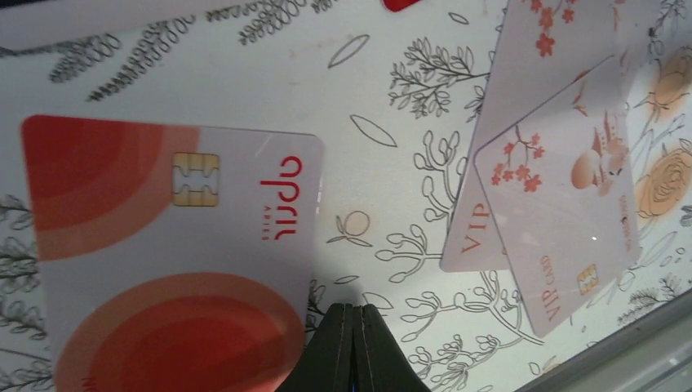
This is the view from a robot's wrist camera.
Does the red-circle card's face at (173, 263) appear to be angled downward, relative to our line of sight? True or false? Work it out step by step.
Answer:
Normal (right, down, forward): [0.34, 0.32, -0.88]
Result: true
